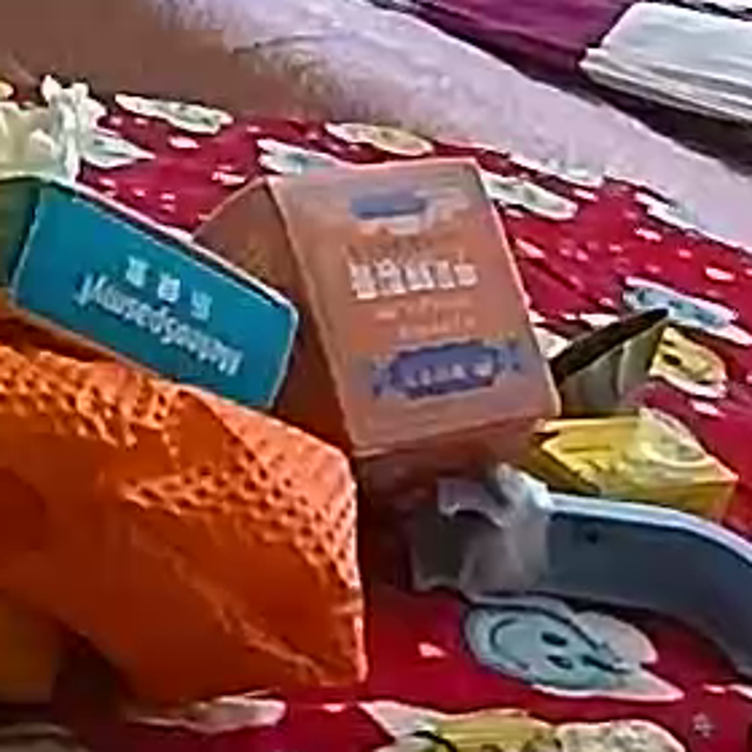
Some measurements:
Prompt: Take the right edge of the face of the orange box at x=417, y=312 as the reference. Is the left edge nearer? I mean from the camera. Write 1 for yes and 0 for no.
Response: 1

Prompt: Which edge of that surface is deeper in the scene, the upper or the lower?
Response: upper

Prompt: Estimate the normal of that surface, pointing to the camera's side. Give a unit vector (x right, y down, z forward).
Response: [0.49, -0.34, -0.81]

